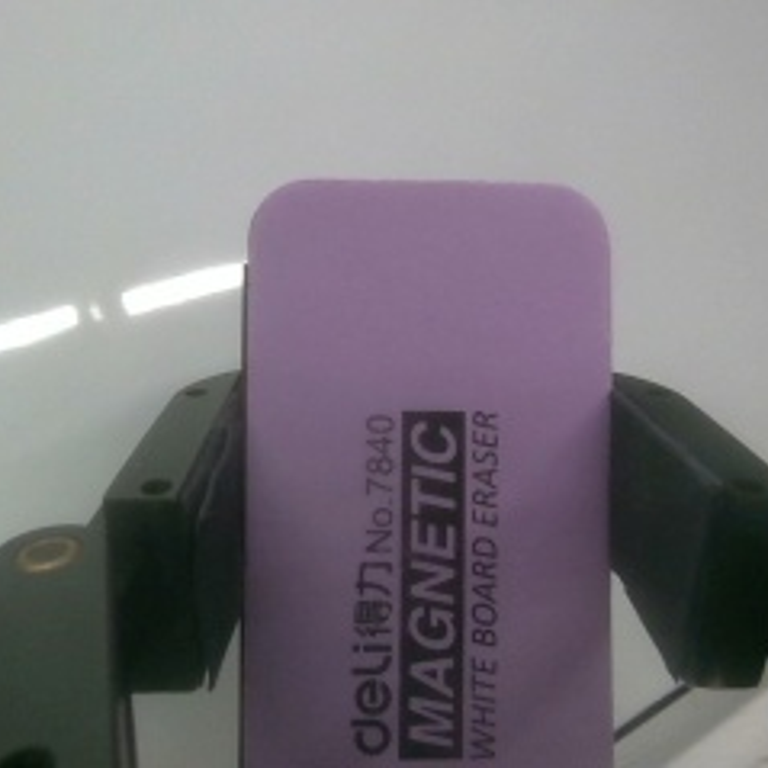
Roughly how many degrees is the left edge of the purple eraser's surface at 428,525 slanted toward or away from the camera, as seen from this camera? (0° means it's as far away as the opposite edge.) Toward by 8 degrees
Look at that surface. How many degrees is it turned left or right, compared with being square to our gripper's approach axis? Right by 2 degrees
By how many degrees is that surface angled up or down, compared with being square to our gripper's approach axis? Up by 25 degrees
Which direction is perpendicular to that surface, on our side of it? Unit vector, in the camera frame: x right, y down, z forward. (0.07, -0.13, -0.99)
